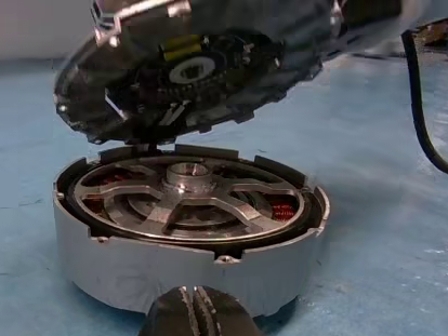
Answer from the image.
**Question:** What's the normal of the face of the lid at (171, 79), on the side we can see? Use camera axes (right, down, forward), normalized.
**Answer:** (0.29, 0.93, -0.21)

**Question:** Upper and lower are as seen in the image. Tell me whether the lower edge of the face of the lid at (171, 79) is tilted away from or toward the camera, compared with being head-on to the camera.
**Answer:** Away from the camera.

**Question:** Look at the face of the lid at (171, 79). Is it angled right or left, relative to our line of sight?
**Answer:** Right.

